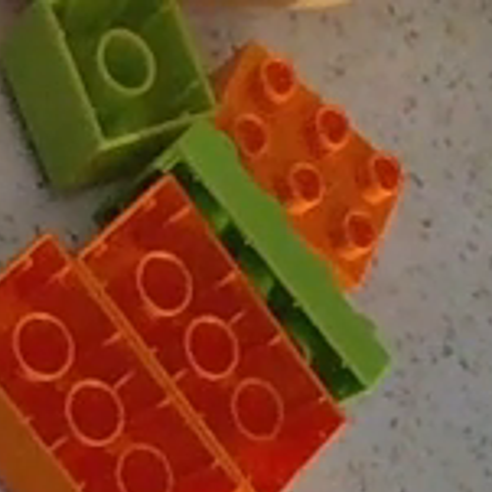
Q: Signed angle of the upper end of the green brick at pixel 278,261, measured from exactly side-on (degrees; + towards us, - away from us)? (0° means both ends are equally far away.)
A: 8
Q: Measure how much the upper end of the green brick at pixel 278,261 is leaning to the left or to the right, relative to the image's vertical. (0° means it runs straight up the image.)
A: 37 degrees to the left
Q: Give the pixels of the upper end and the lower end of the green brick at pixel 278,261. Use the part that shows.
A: 182,133 and 371,387
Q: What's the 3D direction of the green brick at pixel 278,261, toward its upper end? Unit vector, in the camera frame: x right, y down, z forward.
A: x=-0.62, y=-0.78, z=-0.11
